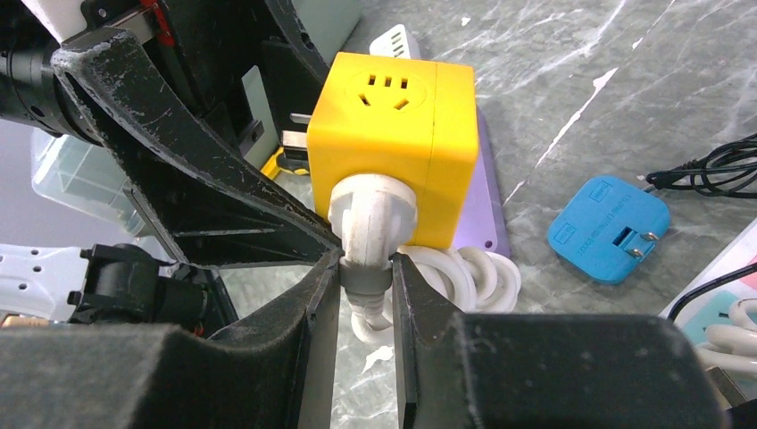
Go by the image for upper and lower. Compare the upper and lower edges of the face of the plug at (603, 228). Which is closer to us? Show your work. Normal (right, down, forward): (-0.58, -0.33, -0.75)
Result: Lower.
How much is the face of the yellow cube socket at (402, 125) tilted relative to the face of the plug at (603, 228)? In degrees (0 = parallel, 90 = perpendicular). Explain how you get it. Normal (right, down, forward): (0.03, -0.62, -0.78)
Other normal: (-0.58, -0.33, -0.75)
Result: 40°.
